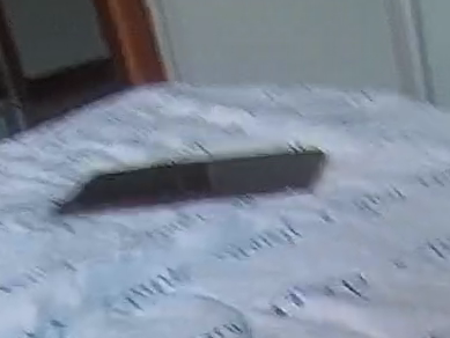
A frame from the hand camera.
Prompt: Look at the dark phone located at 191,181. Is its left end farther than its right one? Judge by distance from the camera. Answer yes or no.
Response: yes

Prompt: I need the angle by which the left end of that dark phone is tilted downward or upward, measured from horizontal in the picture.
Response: down by 7°

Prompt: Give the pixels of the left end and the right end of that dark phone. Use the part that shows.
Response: 56,200 and 327,168

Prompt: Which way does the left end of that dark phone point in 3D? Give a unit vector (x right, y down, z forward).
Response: x=-0.95, y=0.13, z=0.29

